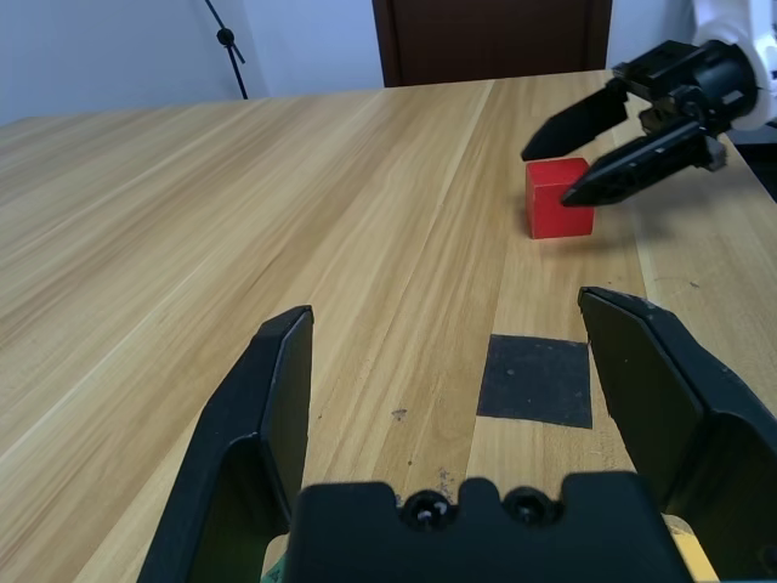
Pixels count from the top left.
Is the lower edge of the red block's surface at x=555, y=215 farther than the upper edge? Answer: Yep
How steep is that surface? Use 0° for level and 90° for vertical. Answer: 90°
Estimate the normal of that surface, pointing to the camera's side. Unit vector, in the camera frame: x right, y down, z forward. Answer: [-0.09, 0.61, -0.79]
